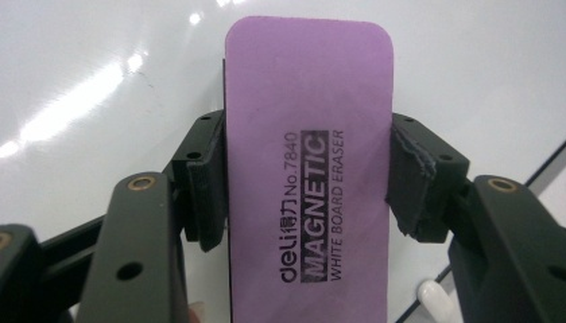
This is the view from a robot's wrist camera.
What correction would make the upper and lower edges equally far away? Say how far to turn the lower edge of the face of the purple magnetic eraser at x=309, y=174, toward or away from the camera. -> turn it toward the camera by 7°
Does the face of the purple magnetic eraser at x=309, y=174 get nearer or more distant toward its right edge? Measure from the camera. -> more distant
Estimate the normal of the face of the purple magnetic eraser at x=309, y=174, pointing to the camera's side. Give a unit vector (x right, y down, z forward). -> [0.10, 0.08, -0.99]
